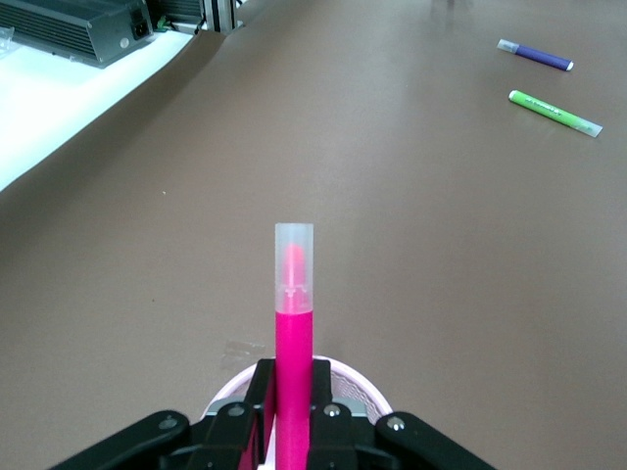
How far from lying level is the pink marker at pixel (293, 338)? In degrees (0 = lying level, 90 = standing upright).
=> 35°
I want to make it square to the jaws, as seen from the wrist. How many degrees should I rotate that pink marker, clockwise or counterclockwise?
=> turn it counterclockwise by 1°
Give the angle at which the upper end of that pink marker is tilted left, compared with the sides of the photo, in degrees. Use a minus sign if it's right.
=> -1
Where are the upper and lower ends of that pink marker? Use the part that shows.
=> (294, 223) and (292, 469)
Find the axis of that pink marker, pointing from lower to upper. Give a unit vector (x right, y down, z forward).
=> [0.01, -0.99, 0.11]
